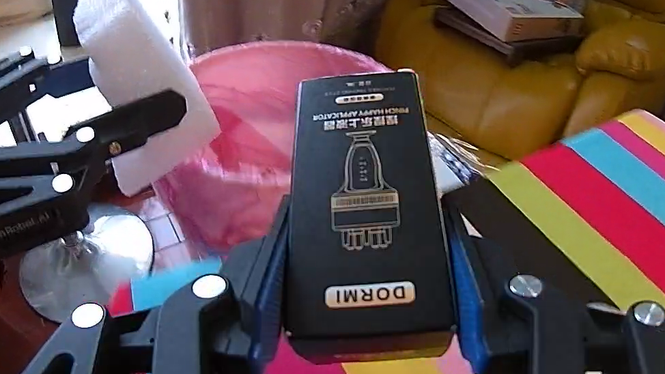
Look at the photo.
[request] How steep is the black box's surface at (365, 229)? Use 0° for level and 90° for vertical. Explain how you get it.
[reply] Normal (right, down, forward): [-0.13, -0.52, -0.84]
Up: [0.01, -0.73, -0.69]
Result: 17 degrees.
